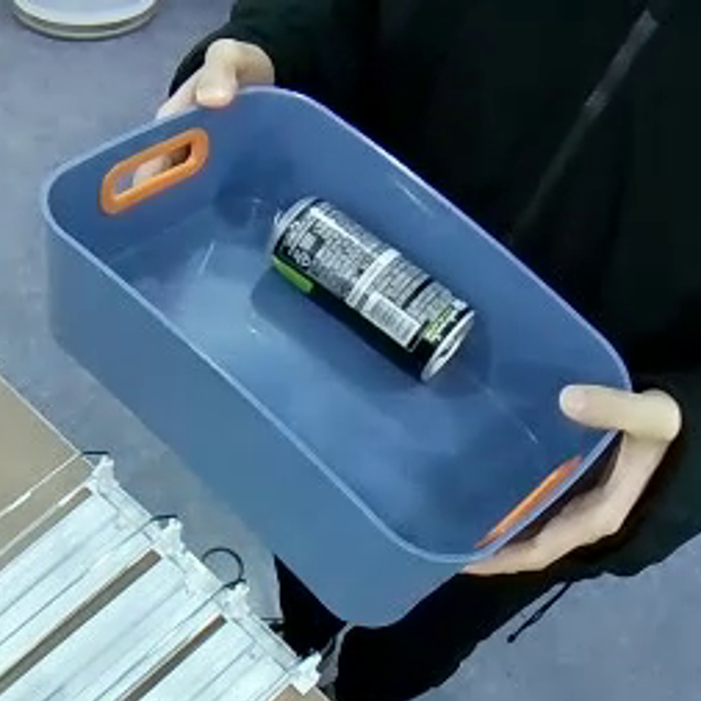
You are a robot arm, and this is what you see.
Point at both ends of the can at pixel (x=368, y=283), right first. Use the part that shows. (x=456, y=354) and (x=277, y=215)
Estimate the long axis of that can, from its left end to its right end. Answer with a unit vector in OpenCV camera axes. x=0.77, y=0.62, z=-0.16
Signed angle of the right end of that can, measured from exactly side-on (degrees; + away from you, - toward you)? -11
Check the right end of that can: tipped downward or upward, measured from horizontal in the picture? down
